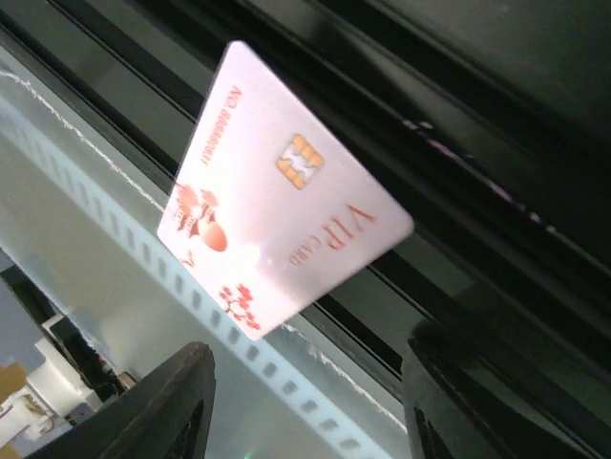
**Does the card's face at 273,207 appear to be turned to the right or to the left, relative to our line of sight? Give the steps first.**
Normal (right, down, forward): x=-0.58, y=0.48, z=-0.66
Result: to the left

